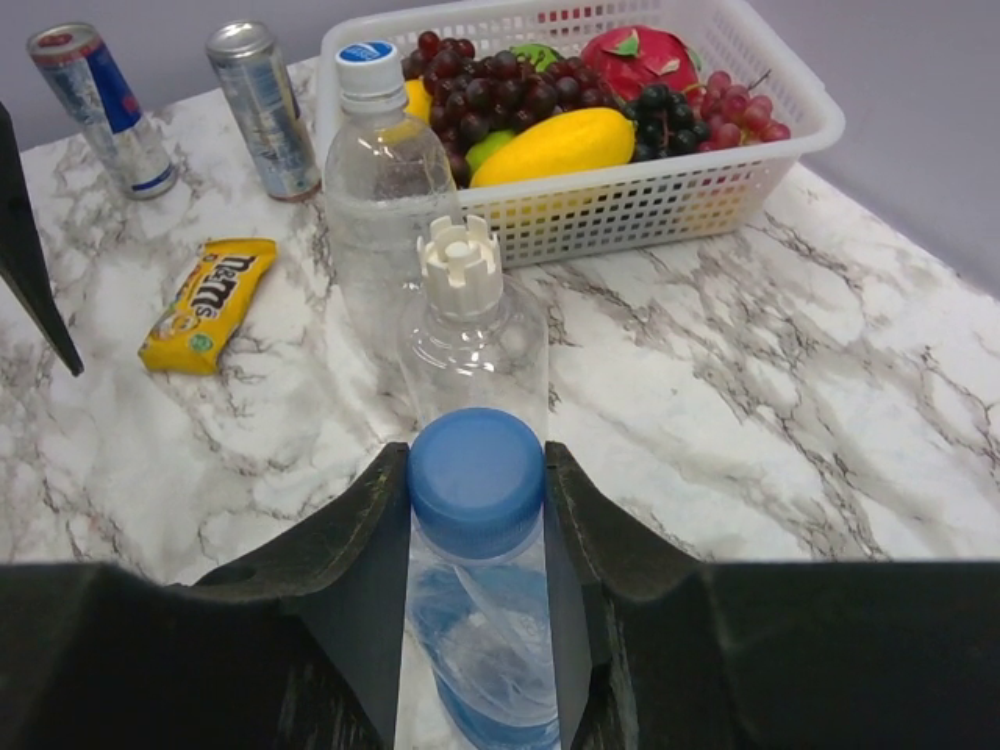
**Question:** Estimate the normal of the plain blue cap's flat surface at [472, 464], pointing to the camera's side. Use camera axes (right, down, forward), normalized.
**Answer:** (-0.02, -0.63, -0.77)

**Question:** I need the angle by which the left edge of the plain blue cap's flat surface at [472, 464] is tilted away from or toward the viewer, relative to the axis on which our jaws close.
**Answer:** 1° away

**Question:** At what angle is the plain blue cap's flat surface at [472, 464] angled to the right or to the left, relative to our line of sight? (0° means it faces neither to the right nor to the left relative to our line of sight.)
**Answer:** 4° left

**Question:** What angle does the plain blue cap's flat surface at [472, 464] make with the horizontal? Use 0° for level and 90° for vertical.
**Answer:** 4°

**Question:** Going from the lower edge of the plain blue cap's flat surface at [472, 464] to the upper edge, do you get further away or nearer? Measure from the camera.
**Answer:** further away

